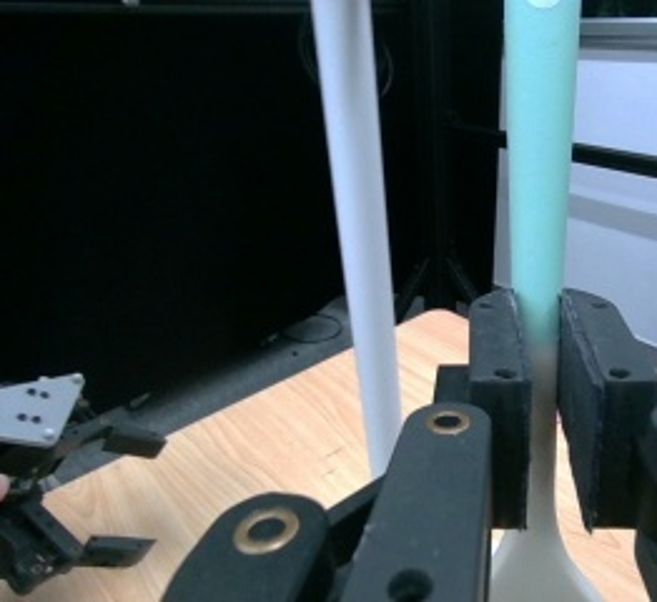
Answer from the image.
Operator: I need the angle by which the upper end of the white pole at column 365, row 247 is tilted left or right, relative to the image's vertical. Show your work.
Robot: Ends: upper column 340, row 0; lower column 389, row 473
Result: 6 degrees left
